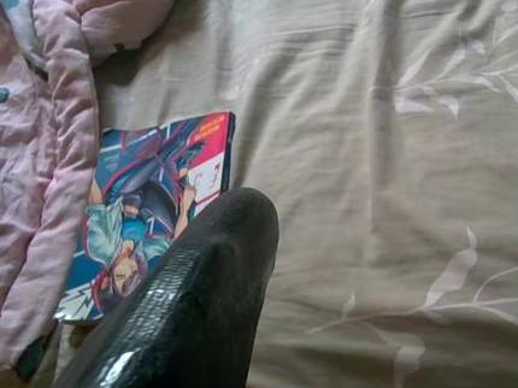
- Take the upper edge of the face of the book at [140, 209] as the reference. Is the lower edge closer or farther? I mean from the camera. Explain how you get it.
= Normal (right, down, forward): (-0.43, -0.45, -0.78)
Result: Closer.
